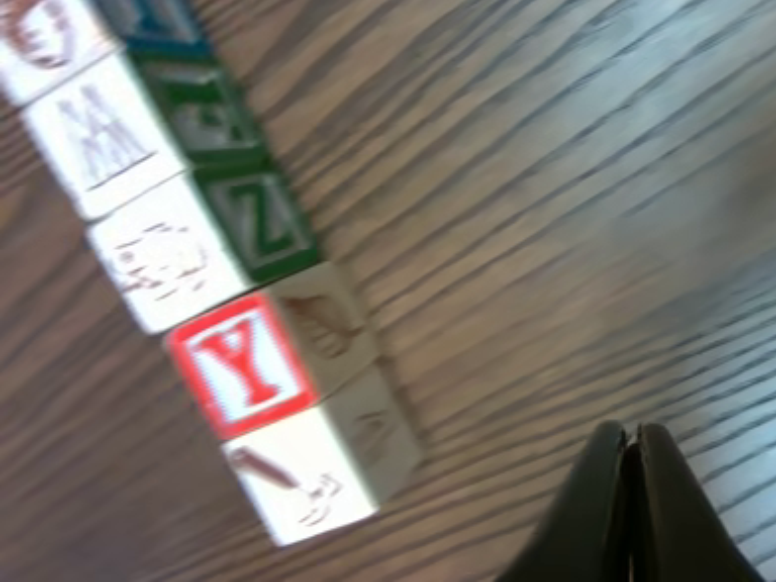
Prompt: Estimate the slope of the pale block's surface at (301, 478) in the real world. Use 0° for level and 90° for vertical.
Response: 2 degrees.

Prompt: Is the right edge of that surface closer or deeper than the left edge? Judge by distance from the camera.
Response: Closer.

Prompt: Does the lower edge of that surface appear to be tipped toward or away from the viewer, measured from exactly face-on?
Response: Away.

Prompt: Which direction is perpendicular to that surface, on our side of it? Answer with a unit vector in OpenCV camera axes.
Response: x=-0.44, y=0.27, z=-0.86

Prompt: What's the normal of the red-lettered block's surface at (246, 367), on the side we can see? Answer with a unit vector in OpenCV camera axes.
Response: x=-0.45, y=0.27, z=-0.85

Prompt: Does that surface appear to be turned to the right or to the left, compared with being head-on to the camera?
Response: Left.

